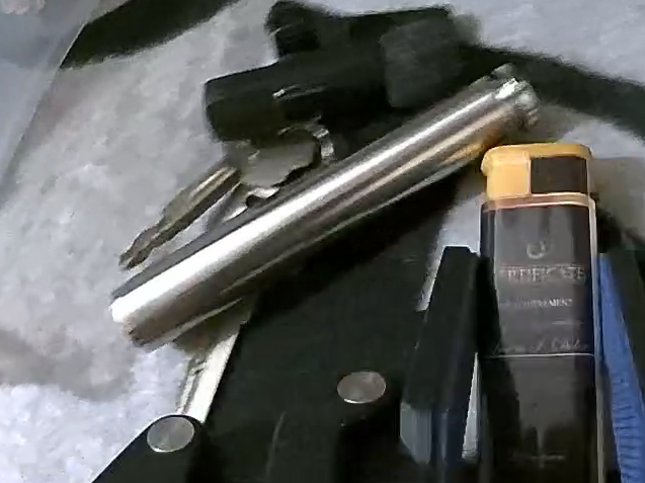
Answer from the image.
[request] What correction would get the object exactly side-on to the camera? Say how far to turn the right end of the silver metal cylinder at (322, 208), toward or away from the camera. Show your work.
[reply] Ends: right (532, 88); left (118, 328)
Axis, left to right (right, down, forward): [0.86, -0.51, 0.01]
Result: Turn it 2° toward the camera.
